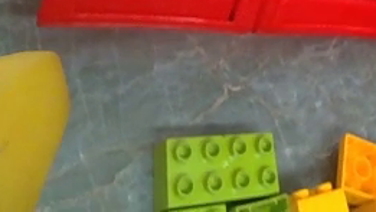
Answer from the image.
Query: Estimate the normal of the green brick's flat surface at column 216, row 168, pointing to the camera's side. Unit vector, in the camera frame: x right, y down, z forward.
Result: x=0.38, y=-0.29, z=-0.88
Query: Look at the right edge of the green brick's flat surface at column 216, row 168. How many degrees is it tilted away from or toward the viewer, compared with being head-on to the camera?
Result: 25° away
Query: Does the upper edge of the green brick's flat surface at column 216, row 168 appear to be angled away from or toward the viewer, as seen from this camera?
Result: away
